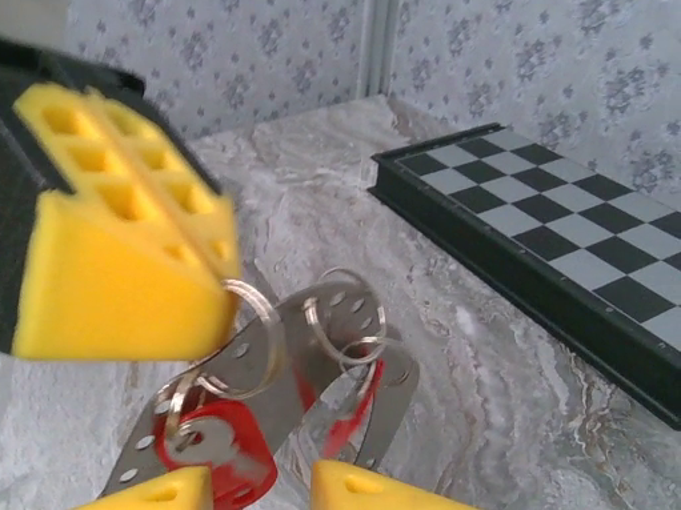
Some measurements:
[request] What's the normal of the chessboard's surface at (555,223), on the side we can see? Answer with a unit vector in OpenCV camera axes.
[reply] [0.06, -0.80, -0.60]
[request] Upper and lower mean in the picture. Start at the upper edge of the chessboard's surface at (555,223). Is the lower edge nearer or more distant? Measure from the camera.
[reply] nearer
